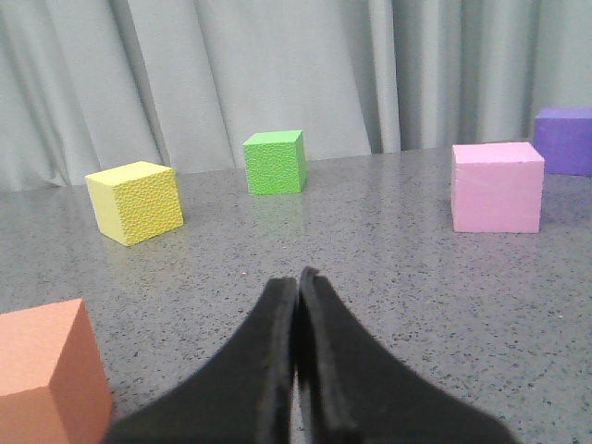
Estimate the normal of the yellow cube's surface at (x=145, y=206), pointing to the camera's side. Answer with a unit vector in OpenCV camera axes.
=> [0.69, 0.21, -0.69]
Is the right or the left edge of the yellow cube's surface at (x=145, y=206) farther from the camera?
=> the right edge
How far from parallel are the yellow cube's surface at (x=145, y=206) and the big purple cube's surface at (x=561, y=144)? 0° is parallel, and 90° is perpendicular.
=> 80 deg
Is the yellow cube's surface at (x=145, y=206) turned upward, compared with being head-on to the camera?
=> no
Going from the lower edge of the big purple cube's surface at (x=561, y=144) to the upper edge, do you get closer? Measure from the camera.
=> yes
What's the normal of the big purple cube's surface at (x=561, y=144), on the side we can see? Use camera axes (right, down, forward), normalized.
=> [-0.58, 0.37, -0.73]
